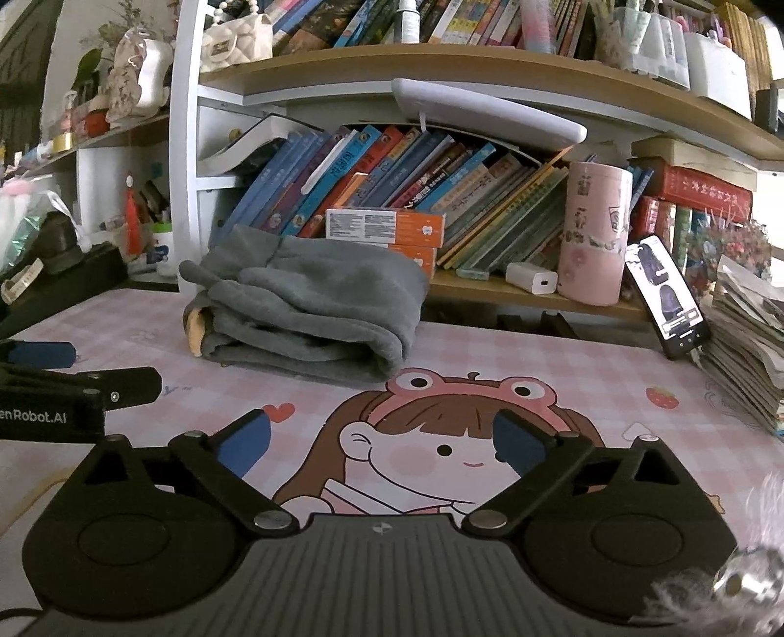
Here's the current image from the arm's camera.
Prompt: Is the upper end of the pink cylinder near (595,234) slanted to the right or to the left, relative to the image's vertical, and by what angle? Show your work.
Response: Ends: upper (598,163); lower (587,304)
Result: 5° to the right

